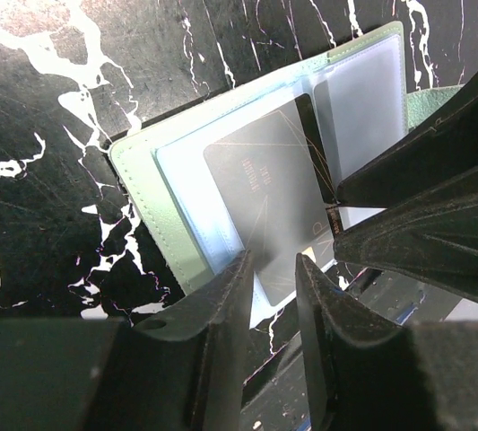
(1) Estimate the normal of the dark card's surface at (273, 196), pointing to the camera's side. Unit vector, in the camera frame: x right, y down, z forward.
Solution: [0.50, 0.25, -0.83]
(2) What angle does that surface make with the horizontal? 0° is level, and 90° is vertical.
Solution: 3 degrees
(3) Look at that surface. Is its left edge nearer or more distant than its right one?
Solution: nearer
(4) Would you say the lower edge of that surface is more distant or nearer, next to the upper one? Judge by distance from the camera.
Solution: more distant
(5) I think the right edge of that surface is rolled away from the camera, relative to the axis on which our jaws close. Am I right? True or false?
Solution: true
